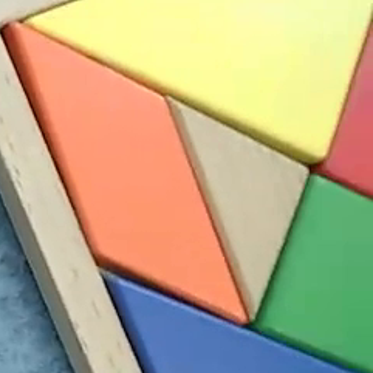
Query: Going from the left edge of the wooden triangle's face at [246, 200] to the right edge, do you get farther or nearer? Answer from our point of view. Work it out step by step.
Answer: Normal (right, down, forward): [0.51, -0.19, -0.84]
Result: Farther
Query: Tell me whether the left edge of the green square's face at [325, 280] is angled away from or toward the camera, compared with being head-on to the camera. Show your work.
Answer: Normal (right, down, forward): [0.51, -0.17, -0.85]
Result: Toward
